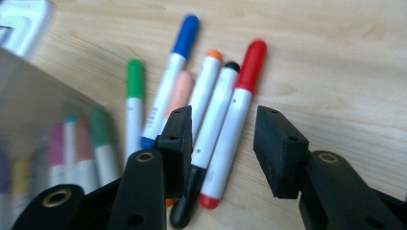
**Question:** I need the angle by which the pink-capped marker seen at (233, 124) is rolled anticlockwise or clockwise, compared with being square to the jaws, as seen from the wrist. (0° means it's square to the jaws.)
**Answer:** 20 deg clockwise

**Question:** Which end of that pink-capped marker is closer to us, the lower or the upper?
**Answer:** the lower end

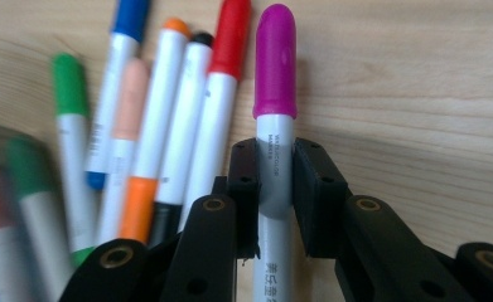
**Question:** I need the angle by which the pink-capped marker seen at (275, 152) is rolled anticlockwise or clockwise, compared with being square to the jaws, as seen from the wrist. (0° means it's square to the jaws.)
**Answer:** 1 deg clockwise

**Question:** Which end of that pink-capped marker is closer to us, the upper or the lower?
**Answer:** the lower end

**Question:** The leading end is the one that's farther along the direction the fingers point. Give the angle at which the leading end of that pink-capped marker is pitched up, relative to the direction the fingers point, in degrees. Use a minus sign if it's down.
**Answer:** 64

